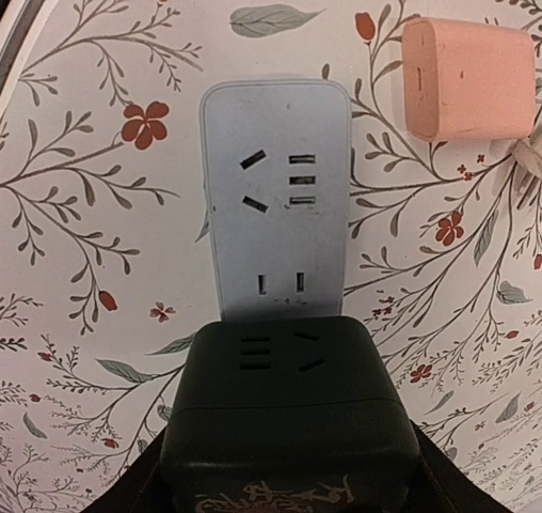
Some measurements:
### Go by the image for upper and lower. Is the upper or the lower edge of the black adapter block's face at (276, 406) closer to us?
The lower edge

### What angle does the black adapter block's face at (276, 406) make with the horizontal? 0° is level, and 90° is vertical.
85 deg

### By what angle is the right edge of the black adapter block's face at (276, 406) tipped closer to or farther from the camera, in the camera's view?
Closer to the camera by 4 deg

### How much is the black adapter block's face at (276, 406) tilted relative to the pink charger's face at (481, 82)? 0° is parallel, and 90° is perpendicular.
85 deg

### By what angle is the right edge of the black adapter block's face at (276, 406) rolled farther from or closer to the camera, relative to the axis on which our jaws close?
Closer to the camera by 1 deg

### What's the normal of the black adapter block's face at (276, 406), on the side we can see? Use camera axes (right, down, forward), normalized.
x=-0.06, y=-0.92, z=-0.38

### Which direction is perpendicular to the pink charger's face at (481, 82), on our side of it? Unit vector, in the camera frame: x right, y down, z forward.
x=0.06, y=0.46, z=-0.89

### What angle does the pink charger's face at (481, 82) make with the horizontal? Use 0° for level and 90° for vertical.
0 deg

